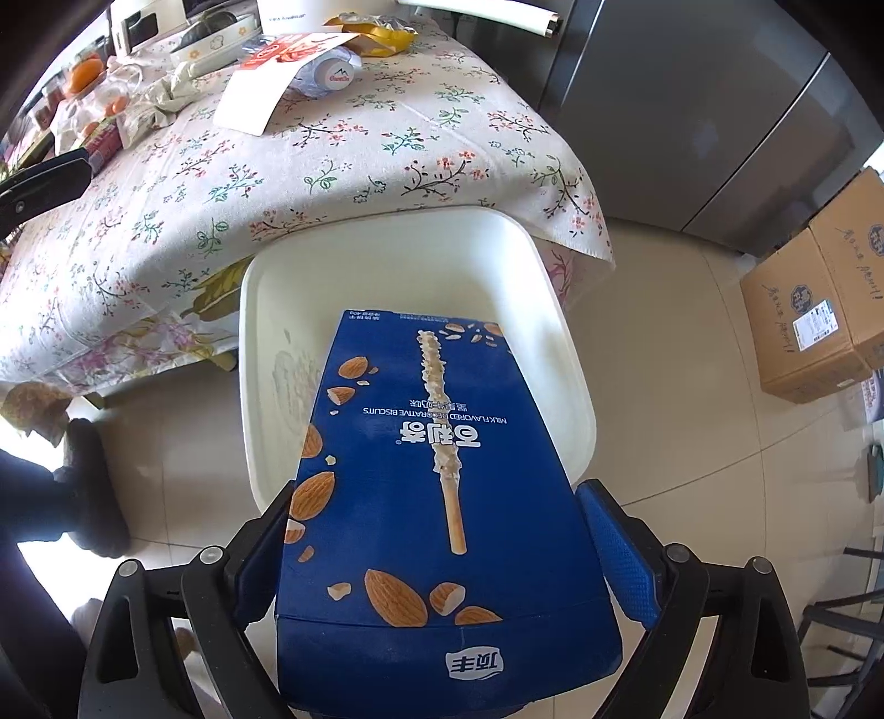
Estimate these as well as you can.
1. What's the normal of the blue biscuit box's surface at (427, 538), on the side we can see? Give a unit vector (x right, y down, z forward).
[0.12, -0.82, -0.56]
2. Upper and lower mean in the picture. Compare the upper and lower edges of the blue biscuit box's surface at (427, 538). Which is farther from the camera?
the upper edge
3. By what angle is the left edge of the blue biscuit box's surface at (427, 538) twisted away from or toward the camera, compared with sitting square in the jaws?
7° toward the camera
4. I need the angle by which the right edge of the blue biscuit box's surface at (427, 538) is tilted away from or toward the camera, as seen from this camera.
6° away from the camera
